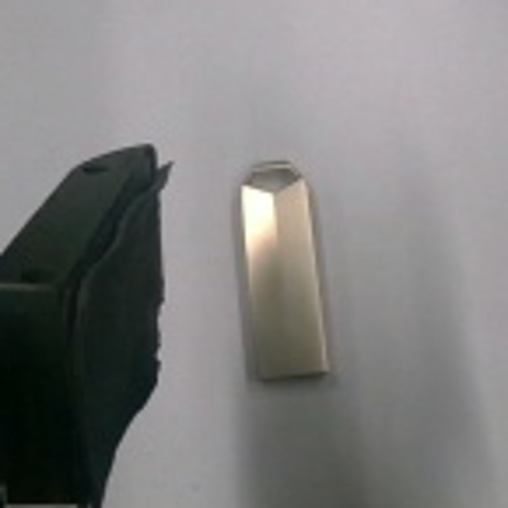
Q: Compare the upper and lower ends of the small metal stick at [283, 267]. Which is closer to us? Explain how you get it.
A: Ends: upper [276, 162]; lower [289, 376]
Axis, lower to upper (right, down, forward): [-0.05, -0.97, 0.24]
Result: lower
